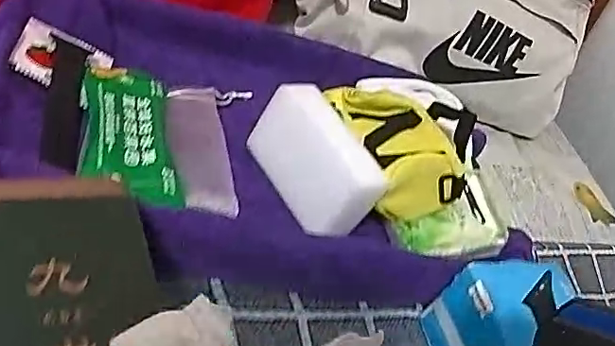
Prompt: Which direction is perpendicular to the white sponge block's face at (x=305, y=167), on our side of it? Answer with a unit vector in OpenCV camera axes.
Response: x=-0.67, y=0.09, z=-0.74

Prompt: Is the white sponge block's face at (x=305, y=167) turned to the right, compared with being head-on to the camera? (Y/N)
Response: N

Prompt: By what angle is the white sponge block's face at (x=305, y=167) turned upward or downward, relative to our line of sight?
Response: Down by 6 degrees

